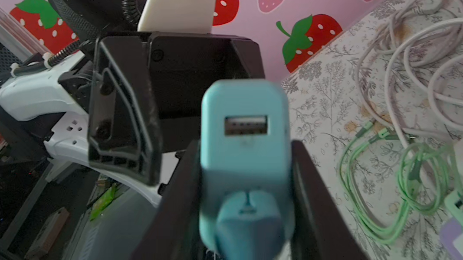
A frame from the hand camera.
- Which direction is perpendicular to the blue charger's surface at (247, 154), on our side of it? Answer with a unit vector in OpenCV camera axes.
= (-0.07, 0.13, -0.99)
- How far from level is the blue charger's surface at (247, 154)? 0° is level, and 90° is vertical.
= 61 deg
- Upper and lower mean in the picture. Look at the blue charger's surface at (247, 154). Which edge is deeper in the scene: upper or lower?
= Lower
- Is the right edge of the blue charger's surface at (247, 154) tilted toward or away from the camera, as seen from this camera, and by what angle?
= Toward by 1 deg
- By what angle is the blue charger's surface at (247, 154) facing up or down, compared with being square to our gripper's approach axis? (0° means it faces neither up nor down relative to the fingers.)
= Up by 43 deg
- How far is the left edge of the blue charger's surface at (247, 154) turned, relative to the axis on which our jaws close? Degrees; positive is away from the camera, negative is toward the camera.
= 2
